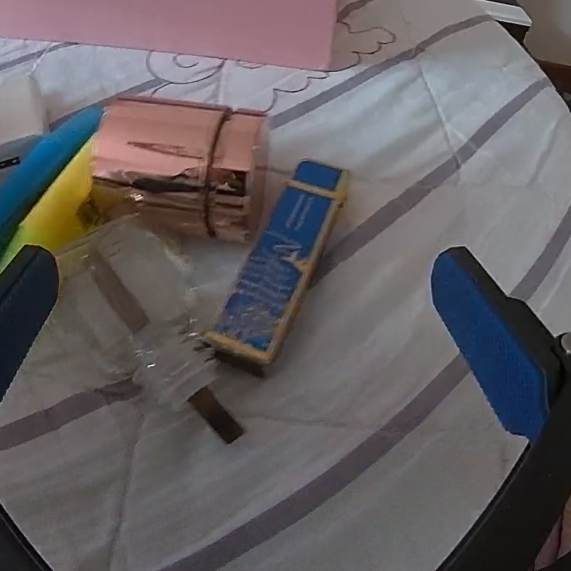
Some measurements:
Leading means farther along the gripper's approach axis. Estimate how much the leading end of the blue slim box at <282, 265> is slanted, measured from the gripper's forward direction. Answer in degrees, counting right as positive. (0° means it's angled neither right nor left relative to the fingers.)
26
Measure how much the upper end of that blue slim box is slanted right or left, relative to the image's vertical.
Right by 24 degrees
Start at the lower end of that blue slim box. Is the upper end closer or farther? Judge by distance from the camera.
Farther
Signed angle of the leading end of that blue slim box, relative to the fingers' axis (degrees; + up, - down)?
28
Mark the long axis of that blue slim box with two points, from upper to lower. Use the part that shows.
<325, 162> and <236, 365>
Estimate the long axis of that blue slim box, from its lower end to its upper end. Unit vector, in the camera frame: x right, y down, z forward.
[0.34, -0.82, 0.45]
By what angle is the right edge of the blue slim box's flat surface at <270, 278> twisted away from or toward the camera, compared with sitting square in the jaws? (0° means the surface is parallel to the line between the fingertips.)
Away from the camera by 2 degrees
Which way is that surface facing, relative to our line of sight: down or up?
Up
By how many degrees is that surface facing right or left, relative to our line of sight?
Right by 6 degrees
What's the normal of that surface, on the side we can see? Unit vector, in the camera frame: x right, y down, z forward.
[0.12, -0.43, -0.89]
